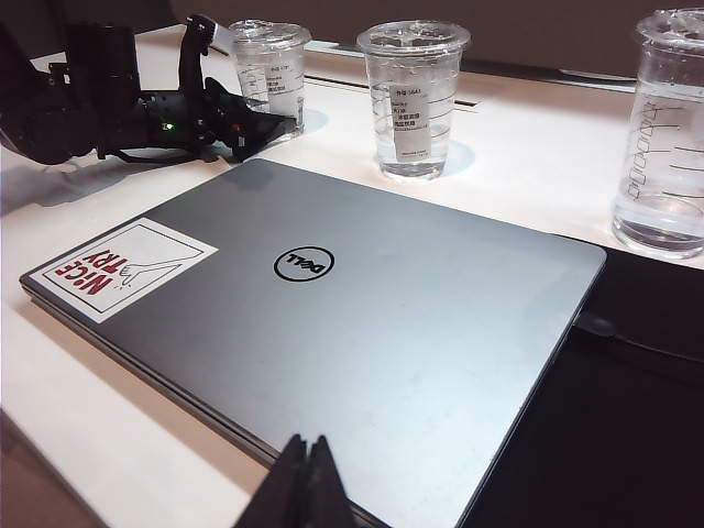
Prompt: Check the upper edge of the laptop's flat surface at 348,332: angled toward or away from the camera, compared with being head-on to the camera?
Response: away

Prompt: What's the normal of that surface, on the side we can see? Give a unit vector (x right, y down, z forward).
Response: x=-0.07, y=-0.81, z=-0.58

